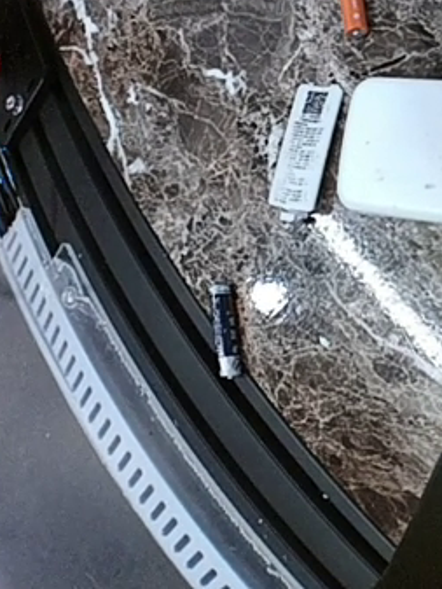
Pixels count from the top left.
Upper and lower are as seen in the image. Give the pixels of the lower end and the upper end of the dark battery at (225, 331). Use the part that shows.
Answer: (232, 378) and (220, 283)
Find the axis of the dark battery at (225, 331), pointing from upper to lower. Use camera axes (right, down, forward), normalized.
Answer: (0.08, 0.99, -0.08)
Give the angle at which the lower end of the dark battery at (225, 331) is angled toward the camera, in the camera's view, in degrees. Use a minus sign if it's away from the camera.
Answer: 1
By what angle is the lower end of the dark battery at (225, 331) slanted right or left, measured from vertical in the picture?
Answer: Right by 7°
